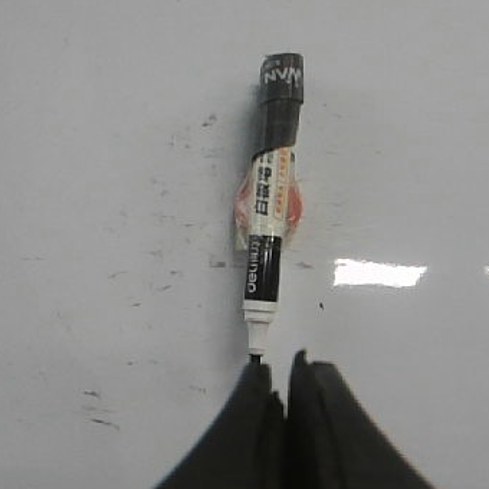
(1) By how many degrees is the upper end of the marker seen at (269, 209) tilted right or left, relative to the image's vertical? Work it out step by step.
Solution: Ends: upper (285, 52); lower (254, 361)
Result: right by 6°
